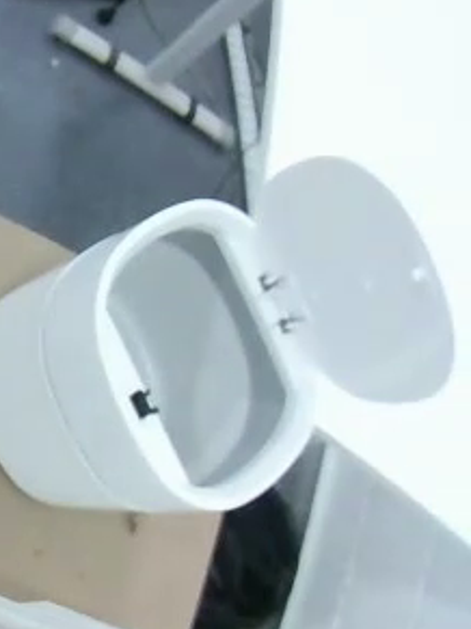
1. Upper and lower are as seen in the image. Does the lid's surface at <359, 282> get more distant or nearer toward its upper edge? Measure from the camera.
nearer
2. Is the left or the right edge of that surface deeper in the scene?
the left edge
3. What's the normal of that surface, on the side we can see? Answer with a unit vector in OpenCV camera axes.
x=-0.75, y=0.39, z=-0.54
